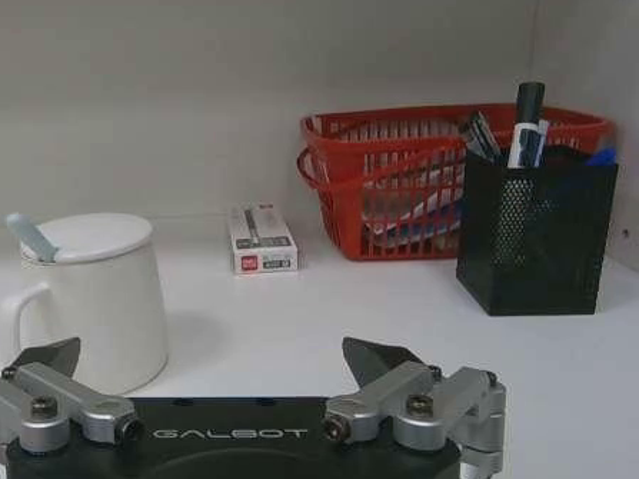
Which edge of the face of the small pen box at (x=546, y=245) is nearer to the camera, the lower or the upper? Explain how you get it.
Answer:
Normal (right, down, forward): x=0.11, y=0.32, z=-0.94
Result: The upper edge.
